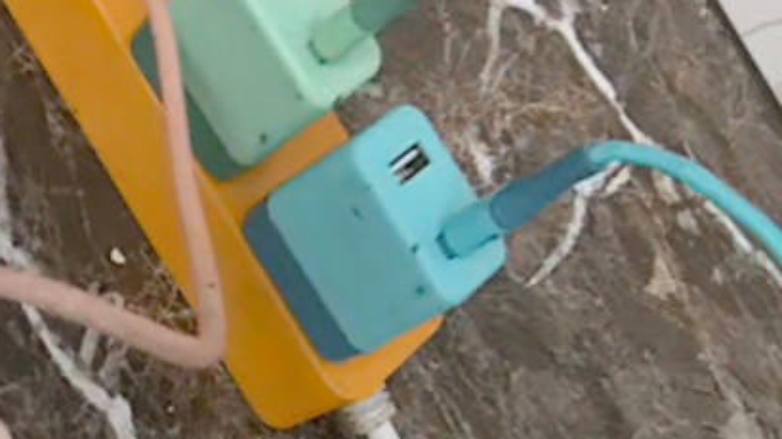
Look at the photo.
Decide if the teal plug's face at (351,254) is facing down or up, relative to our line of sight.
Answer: down
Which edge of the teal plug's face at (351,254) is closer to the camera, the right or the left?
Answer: the right edge
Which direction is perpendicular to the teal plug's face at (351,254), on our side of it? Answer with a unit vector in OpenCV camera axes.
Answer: x=-0.53, y=0.44, z=-0.72
